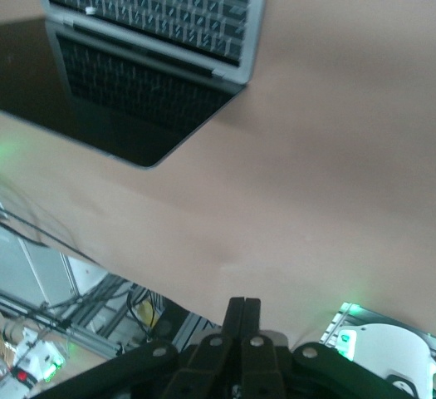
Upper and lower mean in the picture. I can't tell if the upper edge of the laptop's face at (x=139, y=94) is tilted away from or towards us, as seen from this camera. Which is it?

away from us

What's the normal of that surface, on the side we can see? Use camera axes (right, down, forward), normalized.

[0.07, -0.74, -0.67]

